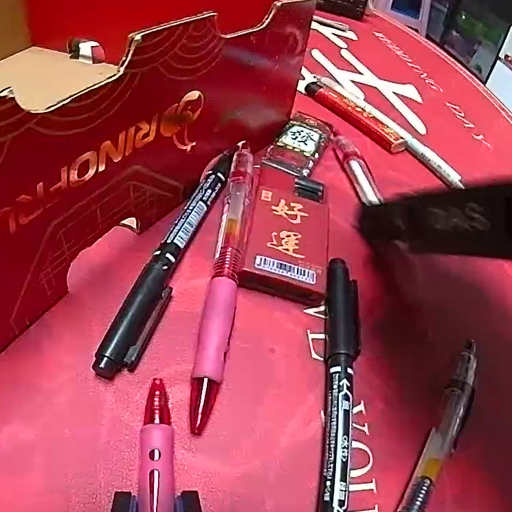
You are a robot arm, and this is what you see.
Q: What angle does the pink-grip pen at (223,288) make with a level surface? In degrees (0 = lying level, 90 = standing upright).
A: 2 degrees
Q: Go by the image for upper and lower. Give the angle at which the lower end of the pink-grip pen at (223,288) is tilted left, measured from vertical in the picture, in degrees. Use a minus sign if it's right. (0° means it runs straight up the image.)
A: 10
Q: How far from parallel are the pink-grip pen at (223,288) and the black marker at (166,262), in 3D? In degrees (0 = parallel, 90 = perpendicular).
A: 11 degrees
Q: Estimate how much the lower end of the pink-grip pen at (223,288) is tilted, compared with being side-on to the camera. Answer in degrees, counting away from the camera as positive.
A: -40
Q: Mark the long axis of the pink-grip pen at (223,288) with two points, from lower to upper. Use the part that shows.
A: (195,435) and (246,142)
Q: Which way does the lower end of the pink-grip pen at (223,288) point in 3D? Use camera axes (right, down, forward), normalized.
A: (-0.10, 0.76, -0.64)
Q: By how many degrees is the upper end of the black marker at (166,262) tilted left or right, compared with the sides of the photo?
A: Right by 29 degrees
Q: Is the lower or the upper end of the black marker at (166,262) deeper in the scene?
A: Upper
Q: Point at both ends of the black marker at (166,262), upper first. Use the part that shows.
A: (232,148) and (104,378)
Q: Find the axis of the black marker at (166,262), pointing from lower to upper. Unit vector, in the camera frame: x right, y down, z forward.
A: (0.29, -0.70, 0.66)
